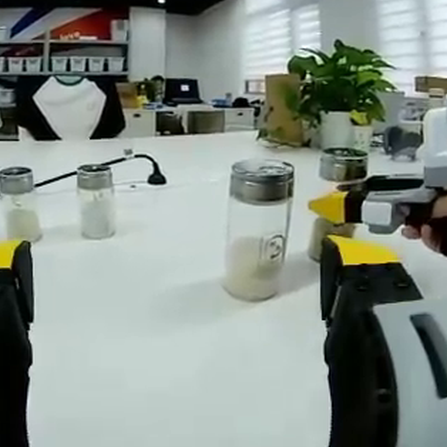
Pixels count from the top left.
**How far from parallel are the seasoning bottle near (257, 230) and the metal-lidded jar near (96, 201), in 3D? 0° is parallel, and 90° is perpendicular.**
3°

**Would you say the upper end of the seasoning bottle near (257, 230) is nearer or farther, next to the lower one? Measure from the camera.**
nearer

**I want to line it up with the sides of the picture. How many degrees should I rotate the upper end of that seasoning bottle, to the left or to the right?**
turn it 6° to the left

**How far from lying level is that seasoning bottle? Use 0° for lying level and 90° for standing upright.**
89°

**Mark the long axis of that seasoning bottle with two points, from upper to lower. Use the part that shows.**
(263, 159) and (247, 300)

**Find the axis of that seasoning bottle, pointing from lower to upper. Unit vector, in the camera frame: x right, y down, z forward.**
(0.05, -0.91, -0.41)

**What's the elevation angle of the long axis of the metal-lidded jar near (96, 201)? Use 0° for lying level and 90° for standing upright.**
87°

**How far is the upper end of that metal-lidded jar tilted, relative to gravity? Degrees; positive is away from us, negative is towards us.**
1

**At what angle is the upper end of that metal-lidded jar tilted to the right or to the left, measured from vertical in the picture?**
7° to the left

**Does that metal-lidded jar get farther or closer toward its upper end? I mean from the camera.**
closer

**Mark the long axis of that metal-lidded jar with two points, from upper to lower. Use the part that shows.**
(92, 165) and (100, 237)

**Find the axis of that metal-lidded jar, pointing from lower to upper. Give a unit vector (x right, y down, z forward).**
(0.00, -0.91, -0.42)

